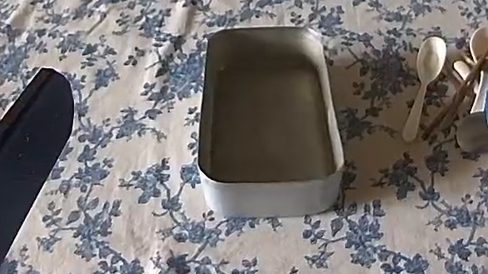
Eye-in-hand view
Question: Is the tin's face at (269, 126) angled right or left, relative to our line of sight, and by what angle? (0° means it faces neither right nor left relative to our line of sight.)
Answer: 0°

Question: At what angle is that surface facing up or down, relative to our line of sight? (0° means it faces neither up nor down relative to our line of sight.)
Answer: Up by 42°

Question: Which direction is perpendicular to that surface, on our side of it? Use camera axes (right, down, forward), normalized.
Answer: x=-0.03, y=-0.65, z=-0.76

